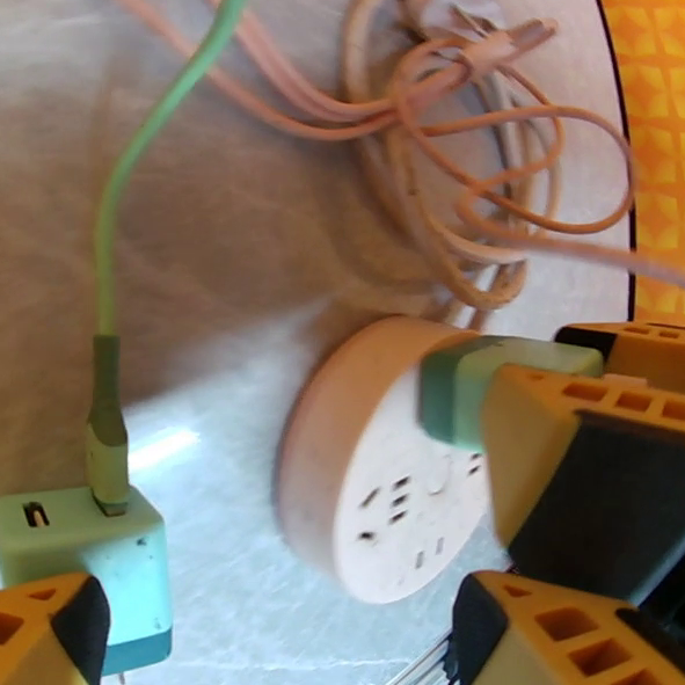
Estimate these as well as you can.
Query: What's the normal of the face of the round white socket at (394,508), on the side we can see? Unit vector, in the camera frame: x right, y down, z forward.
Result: [0.64, 0.16, -0.75]
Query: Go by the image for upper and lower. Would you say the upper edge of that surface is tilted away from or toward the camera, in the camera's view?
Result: Toward.
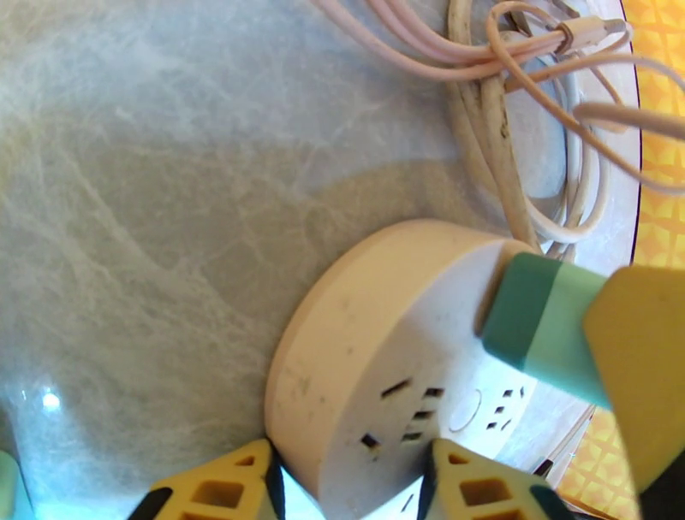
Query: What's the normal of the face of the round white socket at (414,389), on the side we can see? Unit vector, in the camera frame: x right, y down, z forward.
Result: [0.52, 0.25, -0.82]
